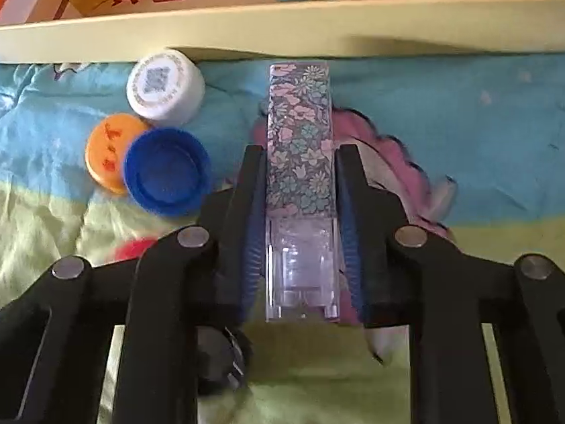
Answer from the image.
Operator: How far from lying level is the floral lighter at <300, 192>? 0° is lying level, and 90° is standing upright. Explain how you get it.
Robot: Ends: lower <304, 321>; upper <296, 61>
Axis, upper to lower (right, down, forward): x=0.01, y=0.98, z=-0.17
Up: x=-0.21, y=-0.22, z=-0.95
Result: 3 deg
